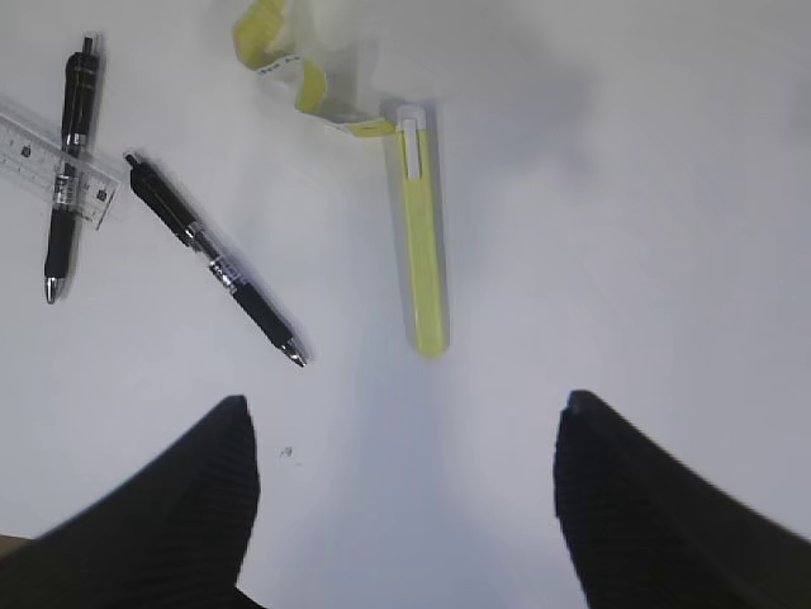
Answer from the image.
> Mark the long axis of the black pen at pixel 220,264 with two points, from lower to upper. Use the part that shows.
305,364 and 126,155
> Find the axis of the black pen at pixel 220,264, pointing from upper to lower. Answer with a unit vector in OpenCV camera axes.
(0.65, 0.76, 0.00)
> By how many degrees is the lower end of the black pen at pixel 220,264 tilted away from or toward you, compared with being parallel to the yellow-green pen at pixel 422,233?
18 degrees toward.
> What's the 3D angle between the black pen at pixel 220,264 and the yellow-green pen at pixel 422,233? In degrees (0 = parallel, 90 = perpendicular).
37 degrees.
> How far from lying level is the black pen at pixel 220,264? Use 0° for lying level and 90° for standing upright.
0 degrees.
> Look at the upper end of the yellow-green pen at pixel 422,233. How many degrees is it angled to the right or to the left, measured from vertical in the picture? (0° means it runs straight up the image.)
5 degrees left.
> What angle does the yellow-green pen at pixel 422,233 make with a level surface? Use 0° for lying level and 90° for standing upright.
2 degrees.
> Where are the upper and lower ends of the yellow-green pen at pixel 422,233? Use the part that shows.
411,105 and 432,357
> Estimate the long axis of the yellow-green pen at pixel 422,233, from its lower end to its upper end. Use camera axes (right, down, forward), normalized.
(-0.09, -0.98, -0.17)
